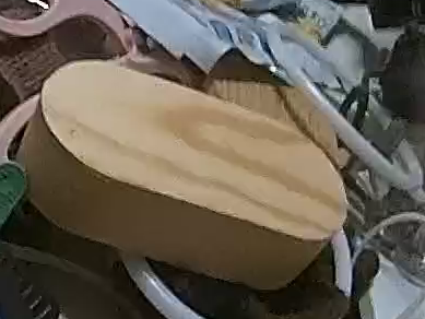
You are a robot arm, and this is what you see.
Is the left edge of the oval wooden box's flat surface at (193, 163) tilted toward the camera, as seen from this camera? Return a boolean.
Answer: True
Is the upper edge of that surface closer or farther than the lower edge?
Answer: Farther
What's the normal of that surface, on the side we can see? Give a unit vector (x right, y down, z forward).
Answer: (0.46, -0.63, -0.62)
